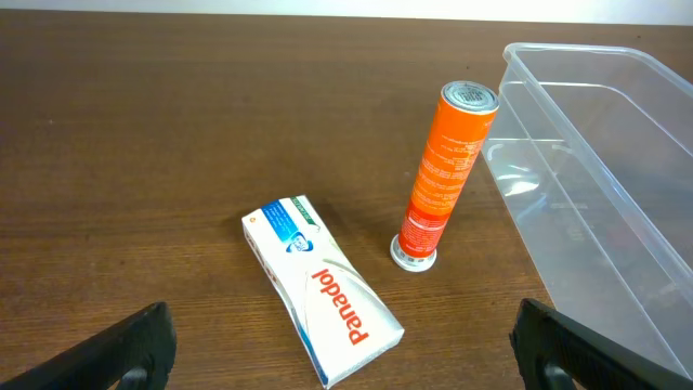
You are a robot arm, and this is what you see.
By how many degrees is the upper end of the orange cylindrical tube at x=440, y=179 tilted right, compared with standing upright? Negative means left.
0
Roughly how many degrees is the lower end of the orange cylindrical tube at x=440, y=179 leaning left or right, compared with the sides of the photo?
21° left
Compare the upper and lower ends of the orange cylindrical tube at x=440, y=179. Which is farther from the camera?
lower
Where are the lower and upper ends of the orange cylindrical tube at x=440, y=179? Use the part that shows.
x=405, y=269 and x=476, y=83
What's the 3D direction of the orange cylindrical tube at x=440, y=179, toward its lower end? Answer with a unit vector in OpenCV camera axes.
(-0.06, 0.65, 0.75)
